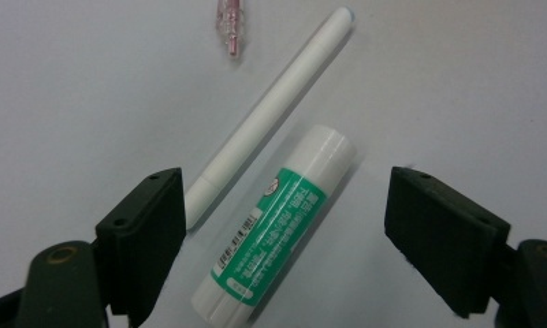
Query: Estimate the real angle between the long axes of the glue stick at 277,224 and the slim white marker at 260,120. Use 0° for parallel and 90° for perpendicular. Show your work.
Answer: Ends: lower 212,325; upper 336,131
Axis, upper to lower (right, down, forward): x=-0.54, y=0.82, z=-0.17
Other ends: upper 350,10; lower 178,221
Other axis, lower to upper: x=0.61, y=-0.78, z=0.17
Result: 4 deg.
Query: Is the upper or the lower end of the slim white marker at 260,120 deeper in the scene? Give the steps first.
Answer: Ends: upper 350,10; lower 178,221
Axis, lower to upper (right, down, forward): x=0.61, y=-0.78, z=0.17
Result: Upper.
